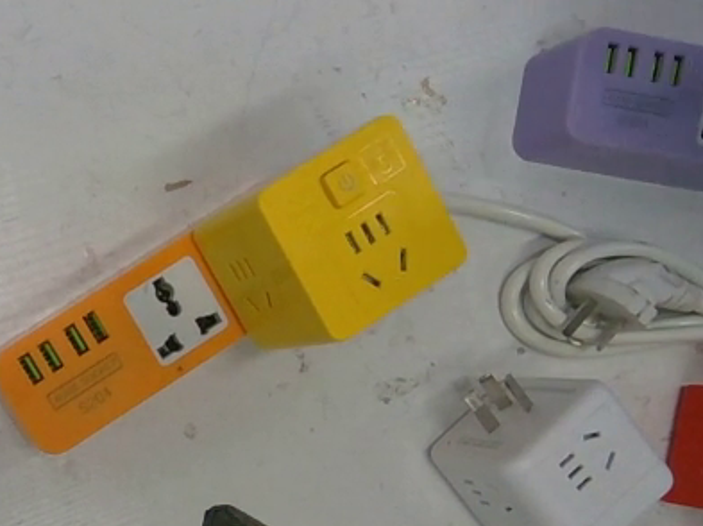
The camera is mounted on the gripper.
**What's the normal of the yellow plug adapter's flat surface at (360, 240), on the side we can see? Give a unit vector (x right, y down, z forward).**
(0.51, -0.12, -0.85)

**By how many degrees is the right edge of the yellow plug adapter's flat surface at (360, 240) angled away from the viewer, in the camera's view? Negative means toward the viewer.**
32

